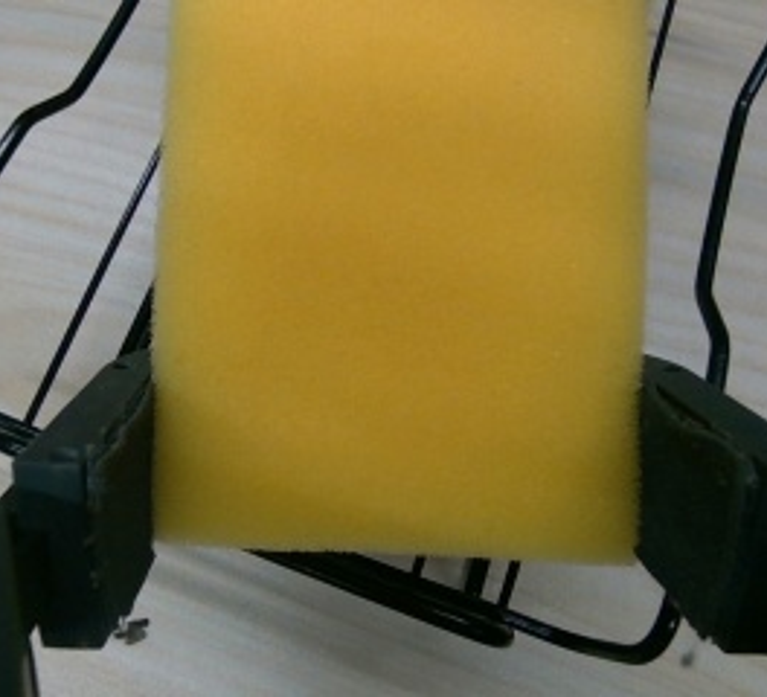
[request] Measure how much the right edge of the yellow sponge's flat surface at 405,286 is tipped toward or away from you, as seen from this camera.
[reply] 6° away
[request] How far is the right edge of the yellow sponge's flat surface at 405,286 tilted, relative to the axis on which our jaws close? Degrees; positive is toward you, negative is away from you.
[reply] 1
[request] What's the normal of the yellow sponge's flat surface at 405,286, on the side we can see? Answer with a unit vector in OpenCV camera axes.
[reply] (0.07, 0.02, -1.00)
